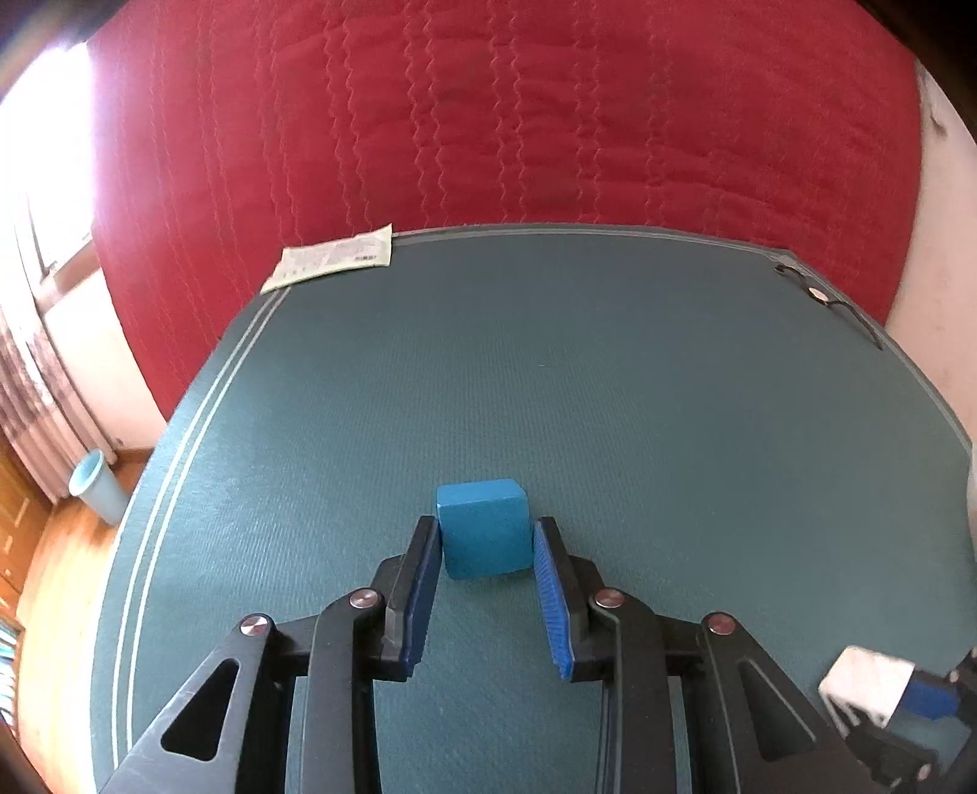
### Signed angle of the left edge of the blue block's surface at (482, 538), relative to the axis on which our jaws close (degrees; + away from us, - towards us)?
-5

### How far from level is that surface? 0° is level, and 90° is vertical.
47 deg

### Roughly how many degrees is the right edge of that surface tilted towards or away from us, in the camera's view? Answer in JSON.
{"direction": "away", "degrees": 4}

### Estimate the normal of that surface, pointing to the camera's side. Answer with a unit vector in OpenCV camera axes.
x=0.09, y=-0.02, z=-1.00

